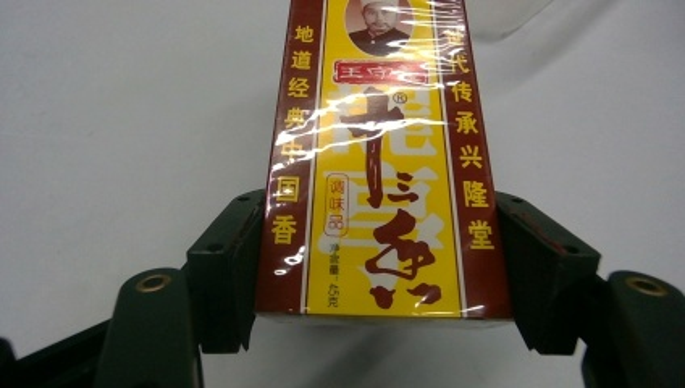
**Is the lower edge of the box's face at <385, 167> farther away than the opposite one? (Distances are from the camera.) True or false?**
False.

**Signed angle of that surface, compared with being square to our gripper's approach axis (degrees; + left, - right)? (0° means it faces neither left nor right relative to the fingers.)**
-2

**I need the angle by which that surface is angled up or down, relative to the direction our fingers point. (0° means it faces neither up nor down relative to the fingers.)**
39° up.

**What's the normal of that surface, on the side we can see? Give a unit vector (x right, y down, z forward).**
[0.02, -0.36, -0.93]

